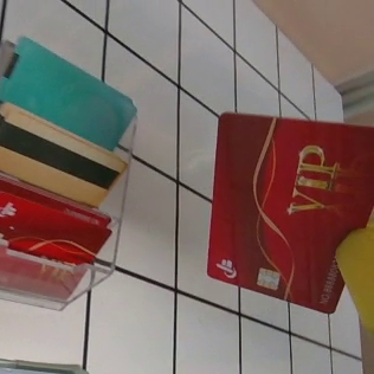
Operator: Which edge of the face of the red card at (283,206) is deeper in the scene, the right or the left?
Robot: left
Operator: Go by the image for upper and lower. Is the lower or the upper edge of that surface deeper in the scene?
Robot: lower
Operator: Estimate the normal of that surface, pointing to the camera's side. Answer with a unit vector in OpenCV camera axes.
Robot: x=-0.31, y=0.43, z=-0.84
